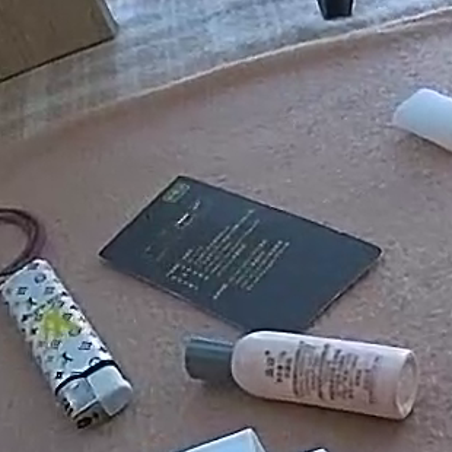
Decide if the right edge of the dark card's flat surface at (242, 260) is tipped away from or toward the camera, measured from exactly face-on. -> Toward the camera.
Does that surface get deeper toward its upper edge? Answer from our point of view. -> Yes.
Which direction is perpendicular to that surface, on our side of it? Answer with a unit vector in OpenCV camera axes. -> x=-0.32, y=-0.67, z=-0.67
